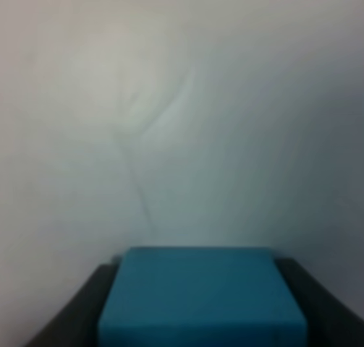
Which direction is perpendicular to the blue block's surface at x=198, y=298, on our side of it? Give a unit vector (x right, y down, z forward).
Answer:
(0.01, -0.94, -0.33)
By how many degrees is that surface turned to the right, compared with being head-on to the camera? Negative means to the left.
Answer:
3
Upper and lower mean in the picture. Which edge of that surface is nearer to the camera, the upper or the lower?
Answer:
Lower.
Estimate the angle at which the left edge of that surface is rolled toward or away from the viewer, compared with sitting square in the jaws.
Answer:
0 degrees.
